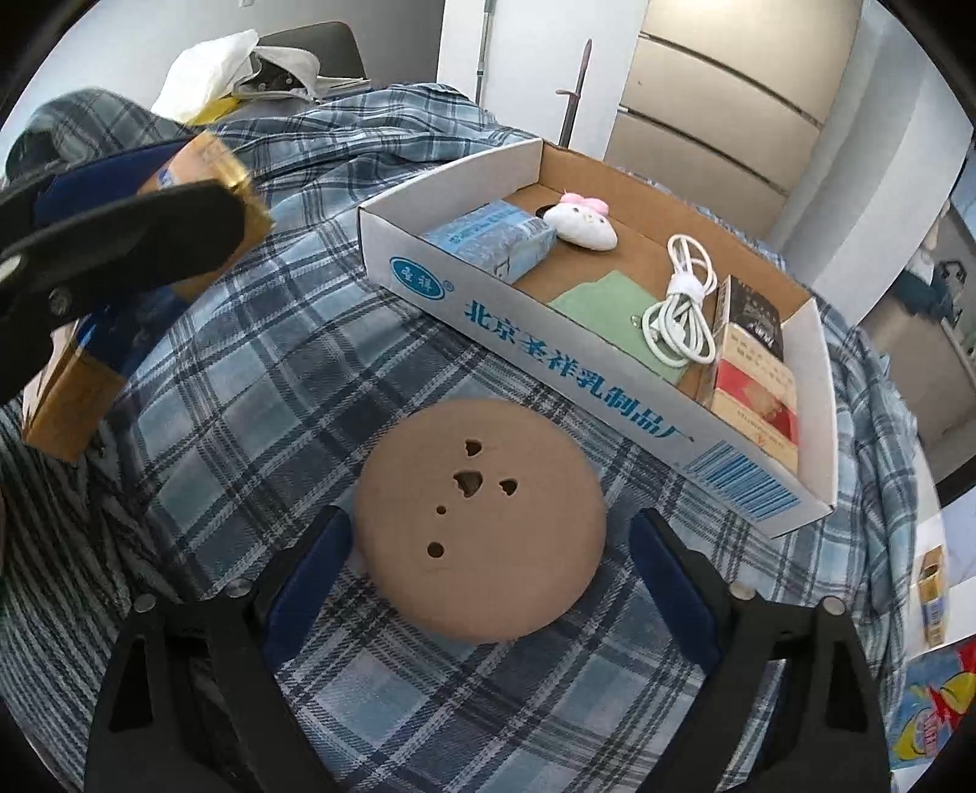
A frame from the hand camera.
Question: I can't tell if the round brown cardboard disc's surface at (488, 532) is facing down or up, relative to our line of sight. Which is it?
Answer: up

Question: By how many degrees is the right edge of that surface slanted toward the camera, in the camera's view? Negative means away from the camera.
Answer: -3

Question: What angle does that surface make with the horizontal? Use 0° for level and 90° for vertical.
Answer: 5 degrees

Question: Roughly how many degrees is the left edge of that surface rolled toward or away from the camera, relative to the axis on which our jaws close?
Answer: 3 degrees toward

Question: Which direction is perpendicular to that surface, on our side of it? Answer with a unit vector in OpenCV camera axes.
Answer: (0.05, -0.53, -0.84)

